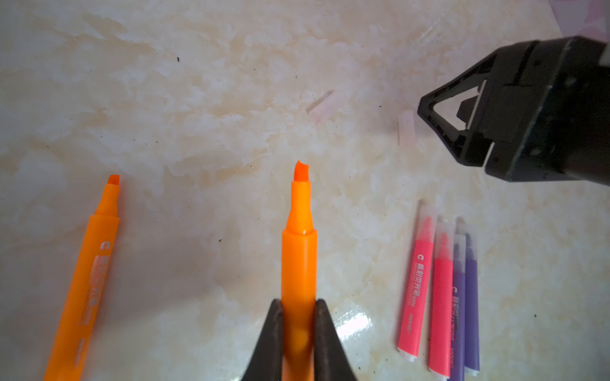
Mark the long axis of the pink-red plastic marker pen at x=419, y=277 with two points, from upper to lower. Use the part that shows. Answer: x=428, y=206 and x=407, y=360
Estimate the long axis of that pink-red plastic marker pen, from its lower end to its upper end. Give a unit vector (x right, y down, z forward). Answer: x=0.31, y=-0.90, z=0.32
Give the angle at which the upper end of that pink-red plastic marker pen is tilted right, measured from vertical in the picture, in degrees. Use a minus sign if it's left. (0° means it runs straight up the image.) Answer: 8
